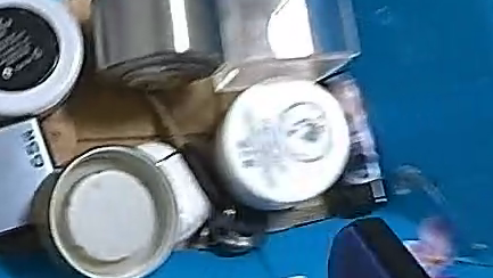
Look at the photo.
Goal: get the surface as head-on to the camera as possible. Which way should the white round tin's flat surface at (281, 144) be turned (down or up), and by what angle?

turn it down by 14 deg

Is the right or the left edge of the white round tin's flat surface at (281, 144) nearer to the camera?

left

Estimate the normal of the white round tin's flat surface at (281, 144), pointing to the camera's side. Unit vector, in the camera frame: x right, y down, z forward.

x=0.24, y=-0.24, z=-0.94

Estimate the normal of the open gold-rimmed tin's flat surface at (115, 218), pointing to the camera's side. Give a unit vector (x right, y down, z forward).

x=0.44, y=-0.21, z=-0.87

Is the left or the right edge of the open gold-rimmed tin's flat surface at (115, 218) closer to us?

left

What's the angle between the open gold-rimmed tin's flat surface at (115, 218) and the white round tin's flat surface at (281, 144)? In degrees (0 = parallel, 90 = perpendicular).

13 deg

